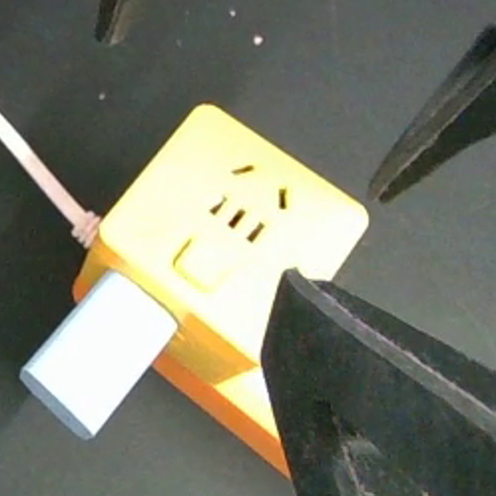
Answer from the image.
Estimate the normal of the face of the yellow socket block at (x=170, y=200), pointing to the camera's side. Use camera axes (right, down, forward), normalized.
[0.27, -0.28, -0.92]
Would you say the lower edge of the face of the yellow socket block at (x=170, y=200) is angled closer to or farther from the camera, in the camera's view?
Closer
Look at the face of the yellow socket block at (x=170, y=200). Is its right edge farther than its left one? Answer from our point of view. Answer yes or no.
Yes
